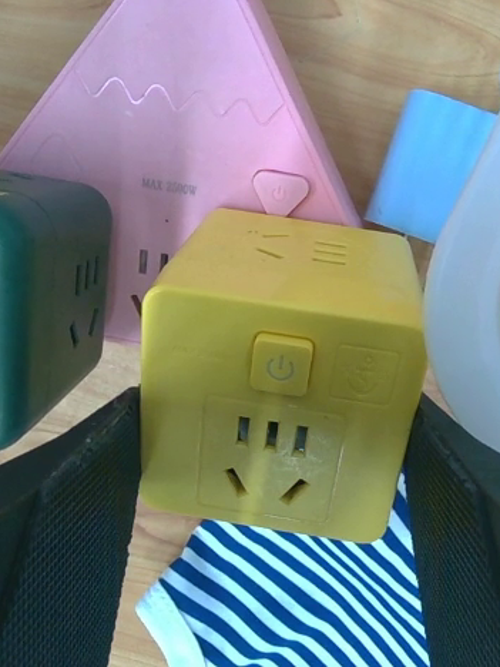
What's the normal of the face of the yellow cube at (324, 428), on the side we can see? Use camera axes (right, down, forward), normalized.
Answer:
(-0.16, 0.38, -0.91)
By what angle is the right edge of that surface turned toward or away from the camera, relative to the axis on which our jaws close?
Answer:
4° toward
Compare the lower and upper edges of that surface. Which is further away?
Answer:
lower
